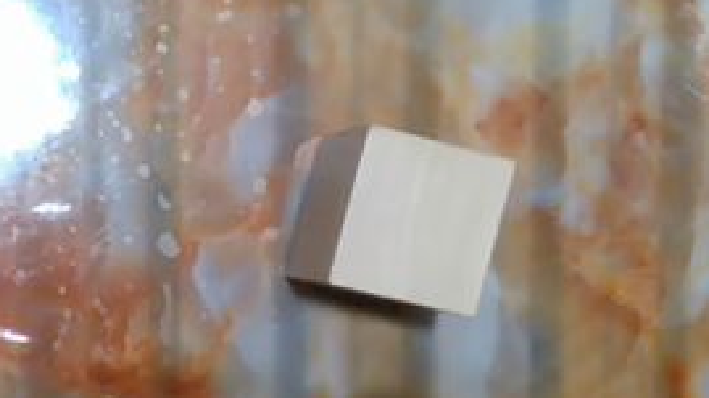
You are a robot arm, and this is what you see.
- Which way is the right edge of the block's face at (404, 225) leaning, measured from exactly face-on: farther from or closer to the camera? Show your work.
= Normal (right, down, forward): (0.29, -0.03, -0.96)
Result: Farther from the camera
